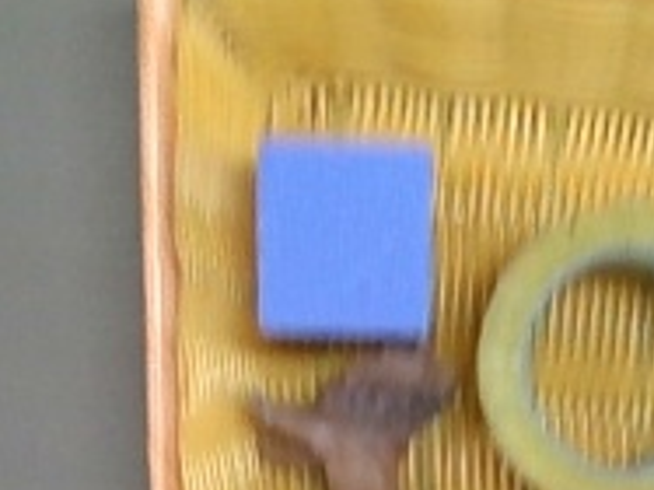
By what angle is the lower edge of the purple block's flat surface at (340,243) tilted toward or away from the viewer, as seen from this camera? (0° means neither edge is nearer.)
6 deg toward
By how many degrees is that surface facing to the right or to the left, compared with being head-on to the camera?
0 deg
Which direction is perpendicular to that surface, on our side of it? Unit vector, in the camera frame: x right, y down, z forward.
[-0.01, -0.11, -0.99]
